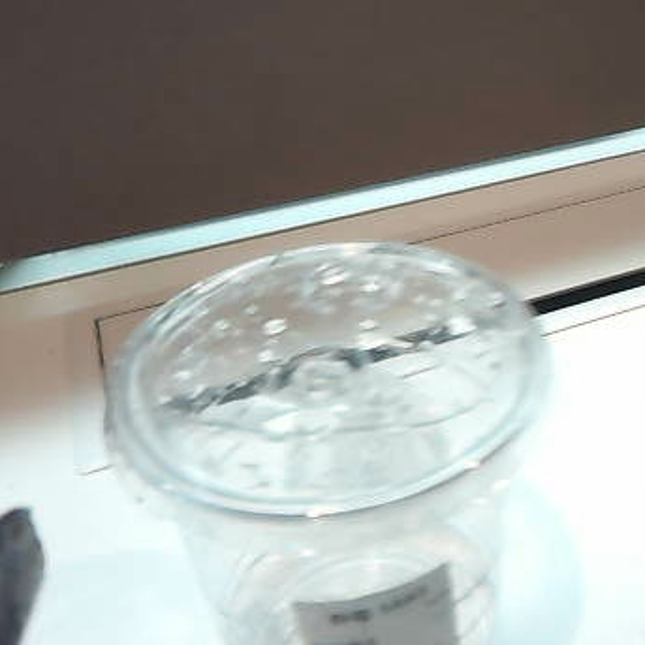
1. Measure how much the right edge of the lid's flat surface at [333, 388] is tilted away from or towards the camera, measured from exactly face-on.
5° towards
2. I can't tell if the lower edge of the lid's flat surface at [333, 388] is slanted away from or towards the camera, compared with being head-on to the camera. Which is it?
towards
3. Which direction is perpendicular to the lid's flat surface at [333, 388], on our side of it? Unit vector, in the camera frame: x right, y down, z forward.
(-0.06, -0.77, -0.63)
